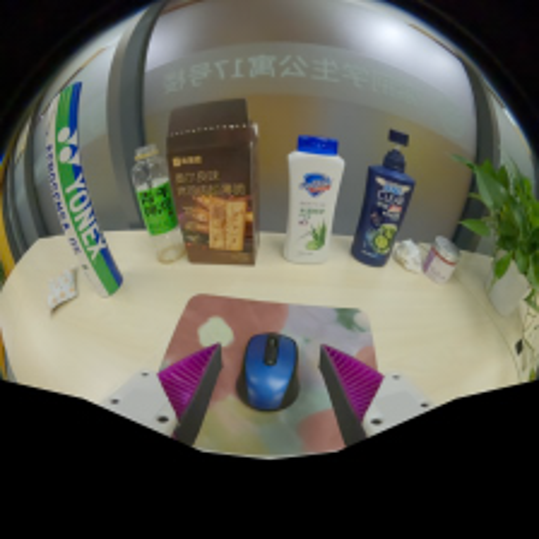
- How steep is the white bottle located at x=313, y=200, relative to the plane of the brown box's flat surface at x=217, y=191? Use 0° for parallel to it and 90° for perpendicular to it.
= 1°
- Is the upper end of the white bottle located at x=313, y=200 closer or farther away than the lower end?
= Closer
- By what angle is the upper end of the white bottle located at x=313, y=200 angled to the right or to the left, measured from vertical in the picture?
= 7° to the right
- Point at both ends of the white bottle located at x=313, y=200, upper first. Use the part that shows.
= x=319, y=138 and x=304, y=263
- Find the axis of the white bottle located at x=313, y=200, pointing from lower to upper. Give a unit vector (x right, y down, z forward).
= (0.02, -0.77, -0.64)
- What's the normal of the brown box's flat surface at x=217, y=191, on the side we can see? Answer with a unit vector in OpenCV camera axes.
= (-0.06, 0.66, -0.75)
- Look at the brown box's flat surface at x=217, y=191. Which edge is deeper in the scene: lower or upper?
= The lower edge
